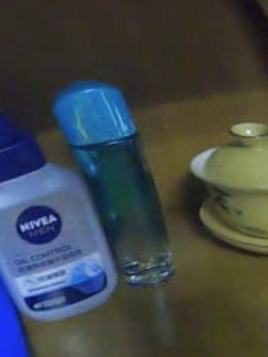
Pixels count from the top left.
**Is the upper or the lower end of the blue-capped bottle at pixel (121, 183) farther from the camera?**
the lower end

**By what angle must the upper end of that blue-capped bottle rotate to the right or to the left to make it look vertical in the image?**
turn it 20 degrees to the right

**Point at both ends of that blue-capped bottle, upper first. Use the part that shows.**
(79, 84) and (152, 287)

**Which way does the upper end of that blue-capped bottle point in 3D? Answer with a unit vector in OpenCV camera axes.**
[-0.21, -0.88, -0.42]

